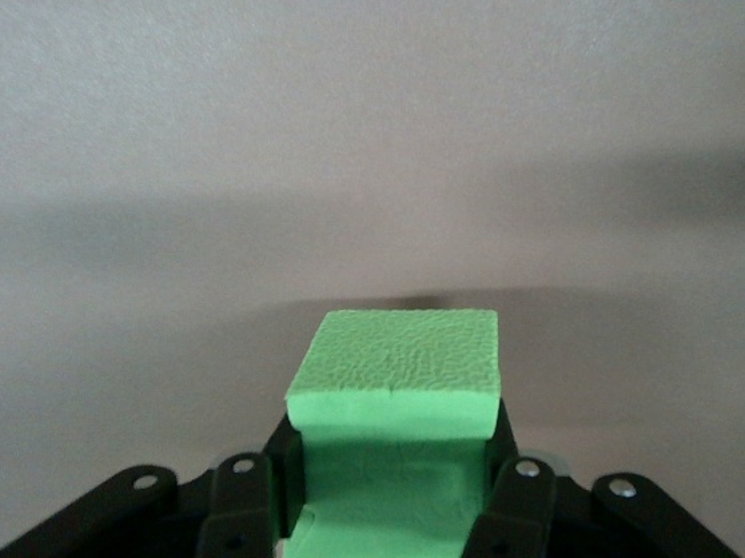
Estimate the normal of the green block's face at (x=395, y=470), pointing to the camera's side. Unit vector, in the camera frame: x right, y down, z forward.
x=-0.15, y=0.25, z=-0.96
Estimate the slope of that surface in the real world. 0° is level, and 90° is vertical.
4°
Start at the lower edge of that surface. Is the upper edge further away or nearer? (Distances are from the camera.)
nearer
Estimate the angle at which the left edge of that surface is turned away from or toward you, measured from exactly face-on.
away by 7°
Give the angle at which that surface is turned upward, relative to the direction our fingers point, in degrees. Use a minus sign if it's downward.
-6
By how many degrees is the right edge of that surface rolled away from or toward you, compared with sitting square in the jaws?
toward by 2°
